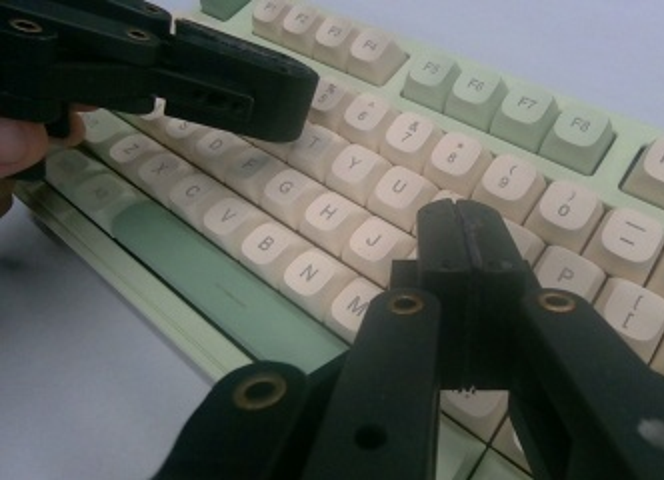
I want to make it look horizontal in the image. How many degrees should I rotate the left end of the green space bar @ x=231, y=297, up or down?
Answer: turn it down by 35°
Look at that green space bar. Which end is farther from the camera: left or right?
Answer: left
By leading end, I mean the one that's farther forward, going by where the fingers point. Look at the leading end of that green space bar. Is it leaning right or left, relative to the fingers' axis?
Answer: left
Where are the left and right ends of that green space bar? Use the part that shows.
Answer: x=118, y=215 and x=331, y=367
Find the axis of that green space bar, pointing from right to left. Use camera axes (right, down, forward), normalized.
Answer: x=-0.74, y=-0.44, z=0.51
